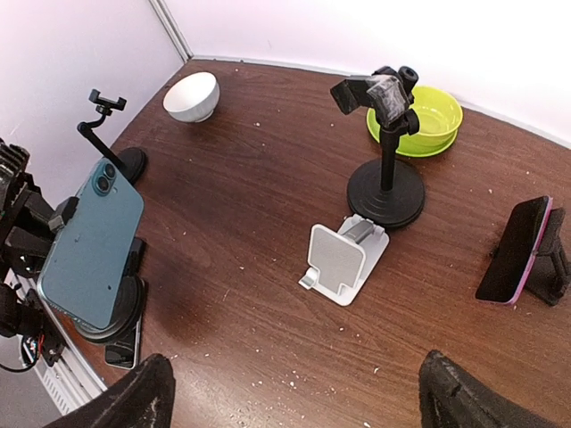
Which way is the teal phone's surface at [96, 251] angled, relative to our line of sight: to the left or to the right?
right
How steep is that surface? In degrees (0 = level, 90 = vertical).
84°
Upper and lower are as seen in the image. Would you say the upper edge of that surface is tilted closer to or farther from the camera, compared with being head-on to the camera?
farther
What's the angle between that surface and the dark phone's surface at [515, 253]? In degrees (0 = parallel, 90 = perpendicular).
51°
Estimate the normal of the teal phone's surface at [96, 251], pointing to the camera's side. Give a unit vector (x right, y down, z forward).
[0.94, -0.25, -0.25]
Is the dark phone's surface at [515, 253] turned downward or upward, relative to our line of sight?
up
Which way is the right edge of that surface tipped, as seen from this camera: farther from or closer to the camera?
closer
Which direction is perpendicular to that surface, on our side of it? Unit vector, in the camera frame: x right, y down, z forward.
[-0.81, -0.59, 0.07]
